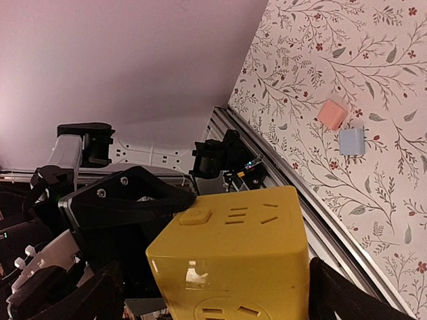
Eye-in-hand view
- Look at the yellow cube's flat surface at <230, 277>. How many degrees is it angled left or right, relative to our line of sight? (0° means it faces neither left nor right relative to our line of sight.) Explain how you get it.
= Normal (right, down, forward): [-0.22, 0.23, -0.95]
Result: Left by 12 degrees
